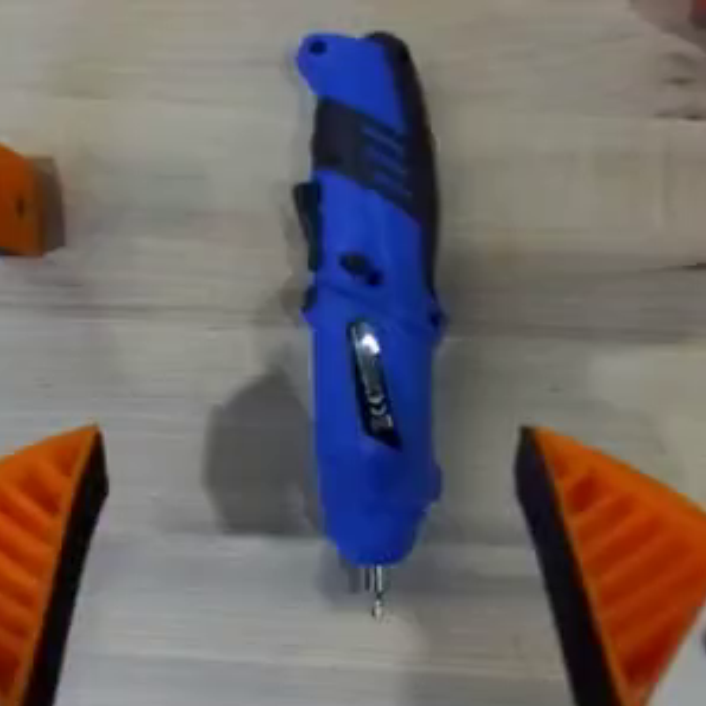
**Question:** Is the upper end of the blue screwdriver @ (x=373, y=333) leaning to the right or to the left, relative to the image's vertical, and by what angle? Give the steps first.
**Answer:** Ends: upper (x=371, y=31); lower (x=376, y=617)
Result: 0 degrees

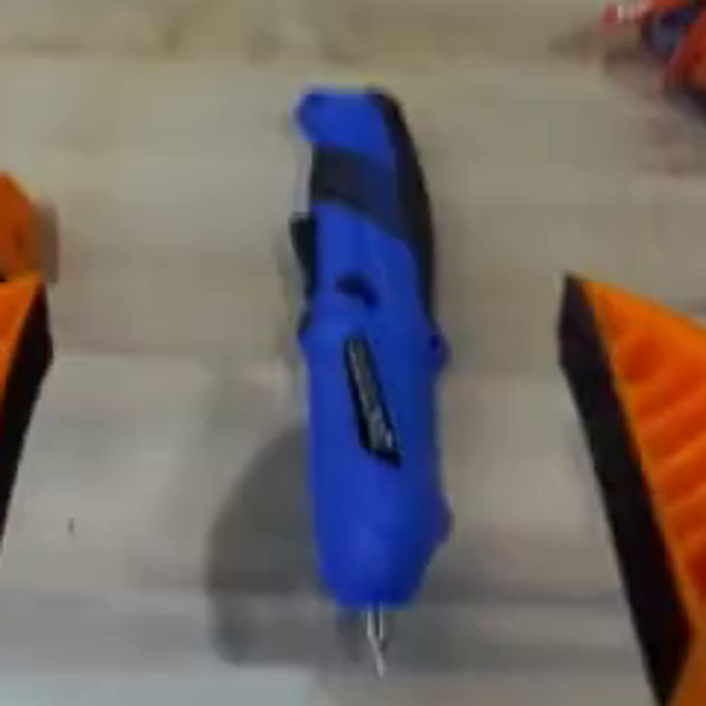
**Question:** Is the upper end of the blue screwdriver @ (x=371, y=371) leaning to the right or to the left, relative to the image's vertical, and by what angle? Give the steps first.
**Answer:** Ends: upper (x=365, y=87); lower (x=377, y=672)
Result: 1 degree to the left

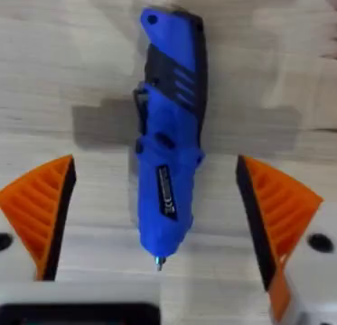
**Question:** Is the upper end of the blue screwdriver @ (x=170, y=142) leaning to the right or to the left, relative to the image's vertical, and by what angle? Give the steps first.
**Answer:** Ends: upper (x=183, y=9); lower (x=158, y=270)
Result: 5 degrees to the right

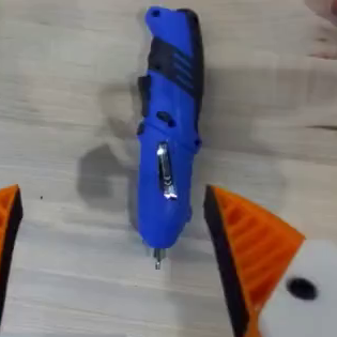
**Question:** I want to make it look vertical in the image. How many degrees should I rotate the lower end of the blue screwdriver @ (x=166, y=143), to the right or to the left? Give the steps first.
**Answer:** Ends: lower (x=157, y=268); upper (x=177, y=7)
Result: turn it 4 degrees to the right

